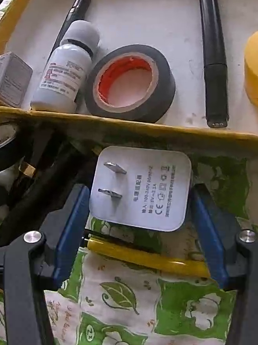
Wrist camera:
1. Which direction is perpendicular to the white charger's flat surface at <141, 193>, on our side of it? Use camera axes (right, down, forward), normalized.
[-0.29, -0.14, -0.95]
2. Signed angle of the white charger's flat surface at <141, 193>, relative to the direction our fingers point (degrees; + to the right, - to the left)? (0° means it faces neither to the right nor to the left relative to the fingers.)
-17
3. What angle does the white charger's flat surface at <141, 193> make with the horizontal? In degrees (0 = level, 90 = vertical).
3 degrees.
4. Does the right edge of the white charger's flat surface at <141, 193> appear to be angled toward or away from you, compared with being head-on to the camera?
Toward.
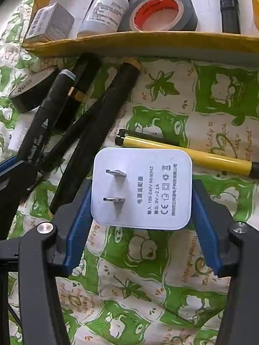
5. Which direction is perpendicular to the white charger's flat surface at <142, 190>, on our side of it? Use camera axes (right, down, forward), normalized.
[-0.17, -0.10, -0.98]
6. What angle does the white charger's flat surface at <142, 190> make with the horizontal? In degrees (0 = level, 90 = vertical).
15 degrees.
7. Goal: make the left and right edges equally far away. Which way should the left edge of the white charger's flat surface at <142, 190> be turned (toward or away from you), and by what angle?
Turn it 7 degrees toward me.
